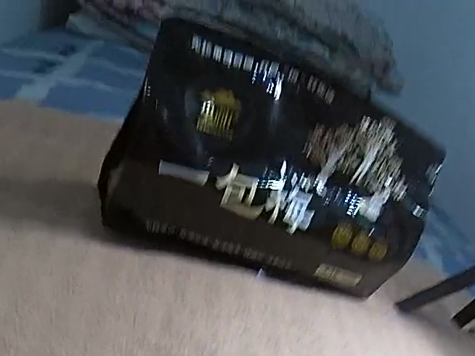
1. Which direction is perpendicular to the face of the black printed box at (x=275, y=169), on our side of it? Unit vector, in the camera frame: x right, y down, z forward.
[0.42, 0.15, -0.90]
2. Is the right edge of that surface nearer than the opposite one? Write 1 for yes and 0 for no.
0
